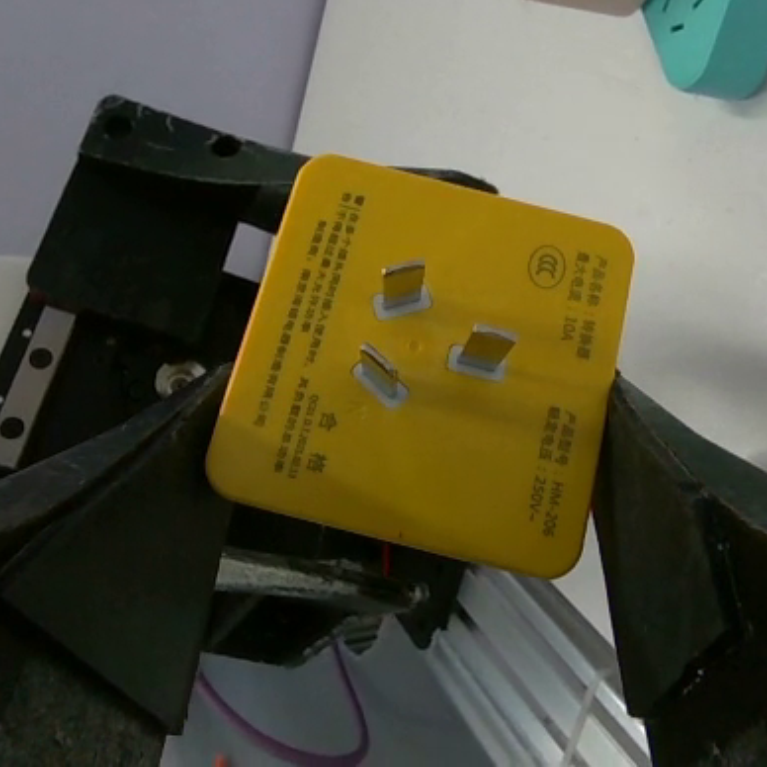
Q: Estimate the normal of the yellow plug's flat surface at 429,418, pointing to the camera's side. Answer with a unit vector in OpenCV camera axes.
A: (-0.01, -0.15, -0.99)
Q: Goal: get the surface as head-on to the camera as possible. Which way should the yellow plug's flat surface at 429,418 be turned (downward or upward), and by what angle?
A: turn it downward by 6°
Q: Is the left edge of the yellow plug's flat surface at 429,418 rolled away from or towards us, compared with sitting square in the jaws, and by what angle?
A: towards us by 4°
